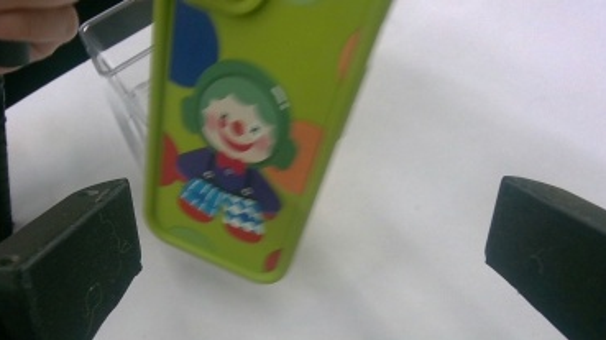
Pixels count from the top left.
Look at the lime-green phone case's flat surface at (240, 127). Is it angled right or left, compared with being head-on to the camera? Left.
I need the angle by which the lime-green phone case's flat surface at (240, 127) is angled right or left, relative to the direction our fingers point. Left by 21°.
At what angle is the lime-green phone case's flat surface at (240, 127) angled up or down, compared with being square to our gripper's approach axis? Down by 11°.
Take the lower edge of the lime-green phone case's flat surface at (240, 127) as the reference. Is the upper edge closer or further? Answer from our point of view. Closer.
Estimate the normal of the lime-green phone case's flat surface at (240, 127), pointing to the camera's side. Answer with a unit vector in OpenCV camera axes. [-0.32, 0.39, -0.86]
